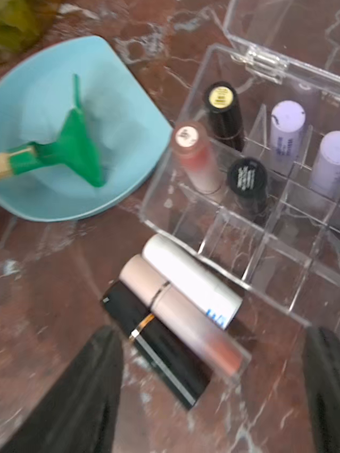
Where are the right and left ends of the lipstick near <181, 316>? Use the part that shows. <241, 373> and <126, 263>
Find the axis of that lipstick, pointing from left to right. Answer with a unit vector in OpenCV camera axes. (0.75, 0.60, -0.27)
